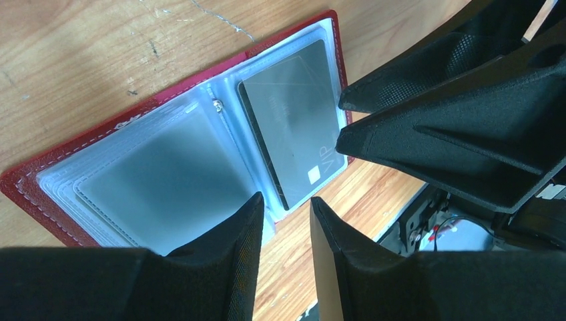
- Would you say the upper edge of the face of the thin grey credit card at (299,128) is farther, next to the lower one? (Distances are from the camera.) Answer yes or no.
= No.
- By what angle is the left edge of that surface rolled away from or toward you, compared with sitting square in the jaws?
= 39° toward me.
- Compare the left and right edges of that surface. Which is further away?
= The right edge.
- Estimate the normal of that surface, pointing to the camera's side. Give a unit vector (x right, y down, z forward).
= x=0.60, y=0.35, z=-0.72
